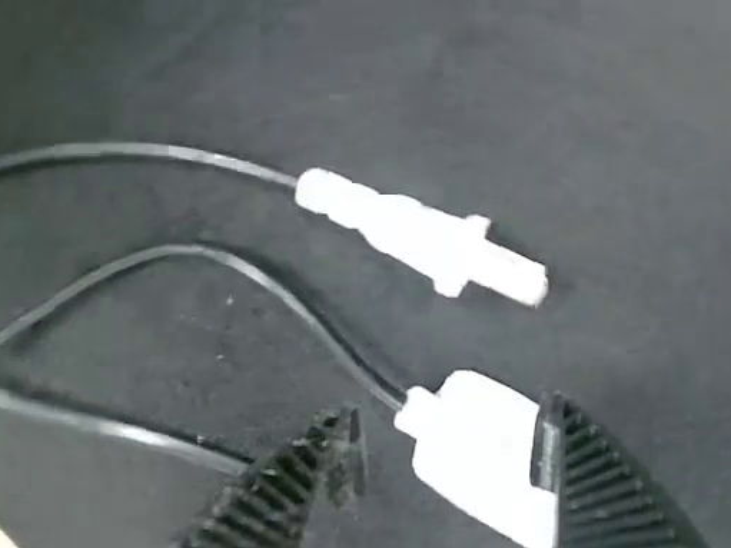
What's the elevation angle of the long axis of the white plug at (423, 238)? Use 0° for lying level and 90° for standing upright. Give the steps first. Ends: left (298, 181); right (545, 293)
Axis, right to left (right, down, forward): (-0.92, -0.40, 0.00)
Up: (-0.12, 0.39, -0.91)
Result: 3°
